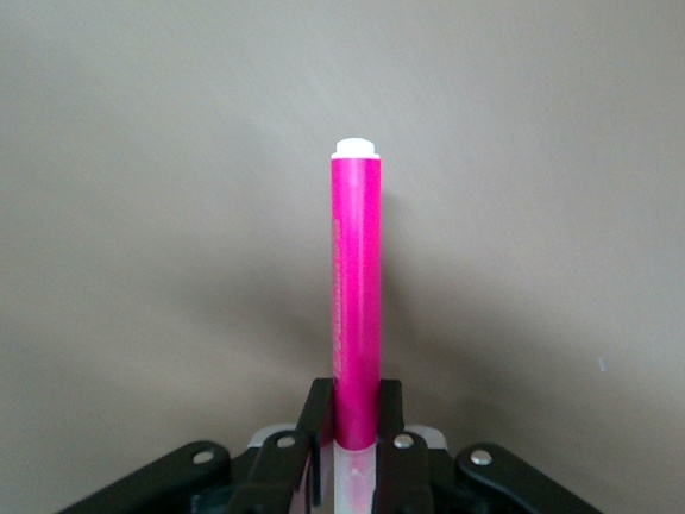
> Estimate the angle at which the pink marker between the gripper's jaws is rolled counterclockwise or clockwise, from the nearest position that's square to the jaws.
2° clockwise
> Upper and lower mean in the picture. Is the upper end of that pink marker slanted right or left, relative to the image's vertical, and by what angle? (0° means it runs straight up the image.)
0°
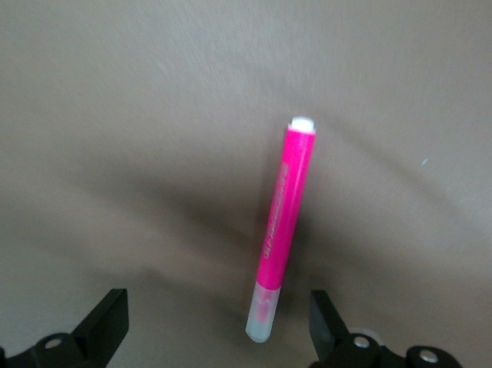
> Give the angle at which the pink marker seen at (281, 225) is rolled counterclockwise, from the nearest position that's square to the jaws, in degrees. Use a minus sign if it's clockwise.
-11
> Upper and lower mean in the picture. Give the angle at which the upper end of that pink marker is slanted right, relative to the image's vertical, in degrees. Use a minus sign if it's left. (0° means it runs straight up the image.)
12
